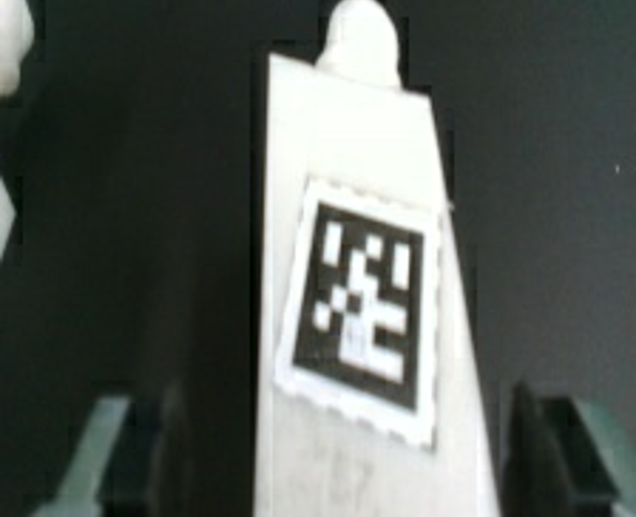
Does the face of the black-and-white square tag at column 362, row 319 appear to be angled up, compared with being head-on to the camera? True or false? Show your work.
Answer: Normal (right, down, forward): [0.00, -0.59, -0.81]
Result: true
